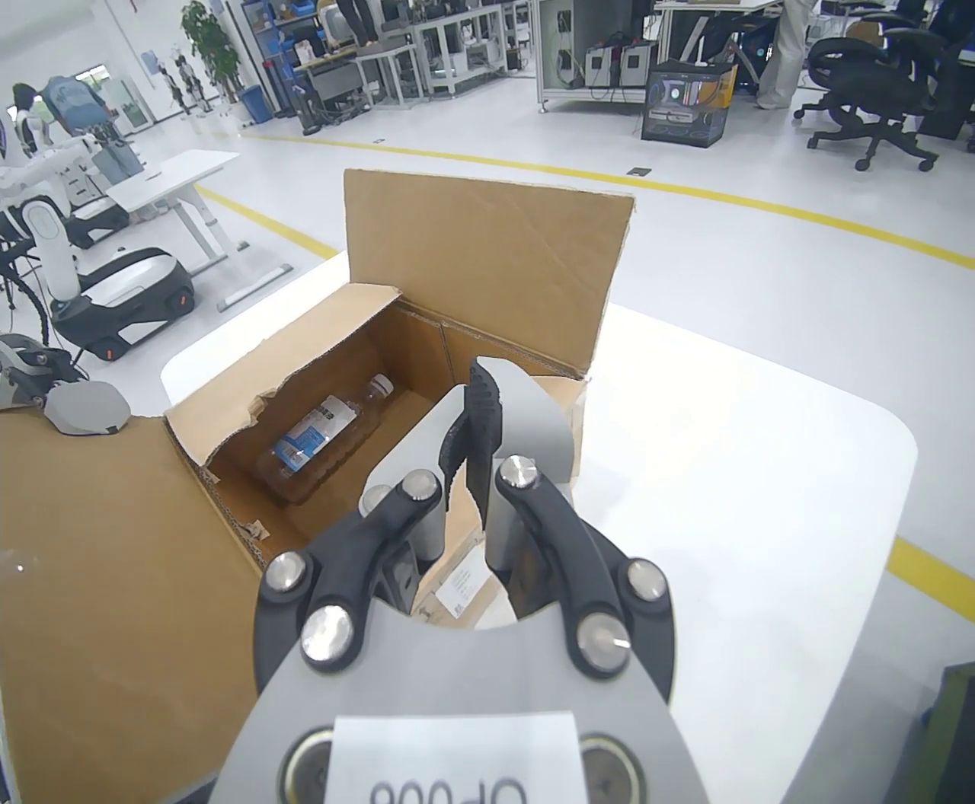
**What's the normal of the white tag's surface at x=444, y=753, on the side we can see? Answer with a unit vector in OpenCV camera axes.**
[0.04, -0.75, -0.66]

